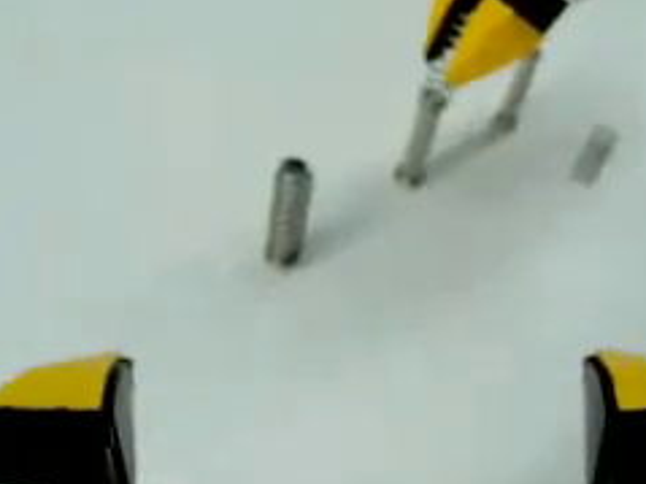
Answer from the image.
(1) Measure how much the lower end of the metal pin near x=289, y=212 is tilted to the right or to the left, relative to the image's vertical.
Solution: Left by 8°.
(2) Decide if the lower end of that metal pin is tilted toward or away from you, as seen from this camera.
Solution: Away.
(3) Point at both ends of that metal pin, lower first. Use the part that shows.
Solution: x=282, y=266 and x=297, y=158
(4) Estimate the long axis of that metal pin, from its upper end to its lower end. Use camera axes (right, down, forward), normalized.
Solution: [-0.13, 0.64, 0.75]
